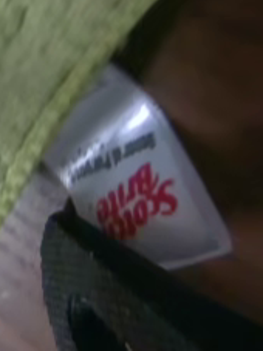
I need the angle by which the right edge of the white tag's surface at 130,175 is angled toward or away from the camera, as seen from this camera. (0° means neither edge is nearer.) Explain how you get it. Normal (right, down, forward): [-0.18, 0.43, -0.89]
Result: toward by 11°
